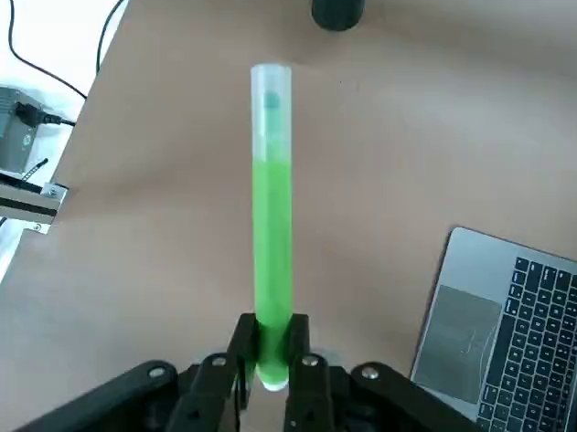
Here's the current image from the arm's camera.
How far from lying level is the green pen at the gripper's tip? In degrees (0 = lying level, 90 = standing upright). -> 18°
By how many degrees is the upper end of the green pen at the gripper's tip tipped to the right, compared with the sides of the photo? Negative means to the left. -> -1
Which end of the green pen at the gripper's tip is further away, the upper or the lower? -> lower
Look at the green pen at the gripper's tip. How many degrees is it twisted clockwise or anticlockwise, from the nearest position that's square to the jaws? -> 0°
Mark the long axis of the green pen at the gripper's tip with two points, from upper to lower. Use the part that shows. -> (x=270, y=64) and (x=274, y=390)
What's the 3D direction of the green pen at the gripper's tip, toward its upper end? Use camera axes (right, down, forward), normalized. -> [0.00, -0.99, -0.15]
